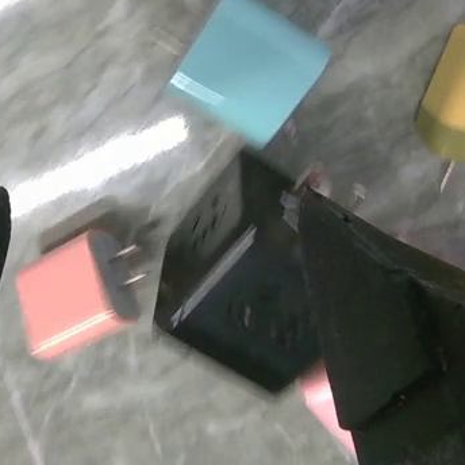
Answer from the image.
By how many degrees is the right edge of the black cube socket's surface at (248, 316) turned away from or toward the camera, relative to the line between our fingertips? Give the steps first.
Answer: Normal (right, down, forward): x=0.01, y=0.55, z=-0.84
Line between the fingertips: x=0.99, y=-0.01, z=0.10
Result: 5 degrees toward
